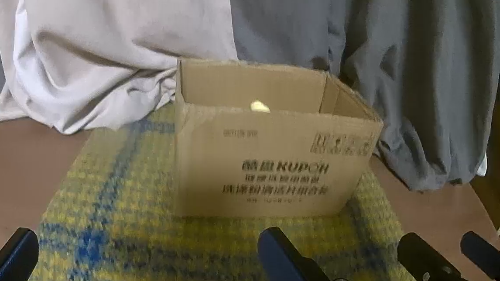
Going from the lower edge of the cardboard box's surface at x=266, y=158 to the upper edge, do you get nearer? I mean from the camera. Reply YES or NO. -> YES
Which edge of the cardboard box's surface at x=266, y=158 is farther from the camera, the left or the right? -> The right edge
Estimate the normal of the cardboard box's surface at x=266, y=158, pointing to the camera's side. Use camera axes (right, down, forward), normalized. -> (0.19, 0.57, -0.80)
